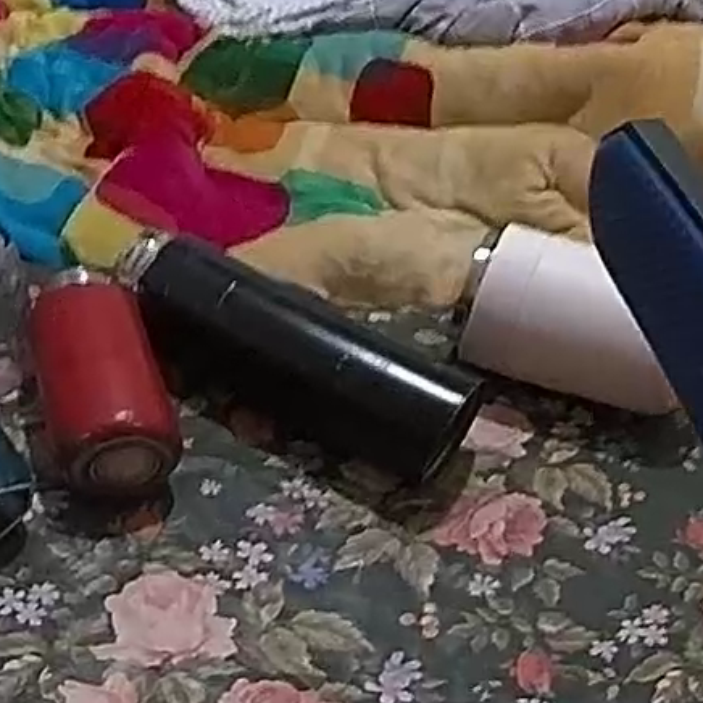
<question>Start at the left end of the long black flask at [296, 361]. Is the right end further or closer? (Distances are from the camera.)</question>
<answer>closer</answer>
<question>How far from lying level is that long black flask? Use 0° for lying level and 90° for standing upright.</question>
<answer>2°</answer>
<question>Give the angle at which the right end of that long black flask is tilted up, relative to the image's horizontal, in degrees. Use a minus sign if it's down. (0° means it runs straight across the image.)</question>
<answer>-31</answer>
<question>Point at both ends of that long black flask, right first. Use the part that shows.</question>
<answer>[458, 452] and [139, 261]</answer>
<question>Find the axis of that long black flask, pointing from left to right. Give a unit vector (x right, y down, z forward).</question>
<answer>(0.81, 0.49, -0.31)</answer>
